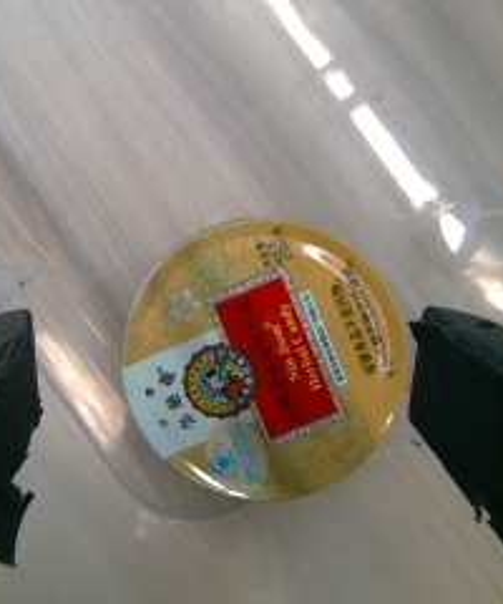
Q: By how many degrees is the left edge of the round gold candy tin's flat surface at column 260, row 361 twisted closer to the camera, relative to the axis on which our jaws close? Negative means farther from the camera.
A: -4
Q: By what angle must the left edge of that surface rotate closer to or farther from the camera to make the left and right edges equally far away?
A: turn it farther from the camera by 5 degrees
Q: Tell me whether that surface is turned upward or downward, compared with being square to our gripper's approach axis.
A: up
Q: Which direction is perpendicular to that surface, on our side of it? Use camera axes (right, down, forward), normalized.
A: [0.07, 0.01, -1.00]
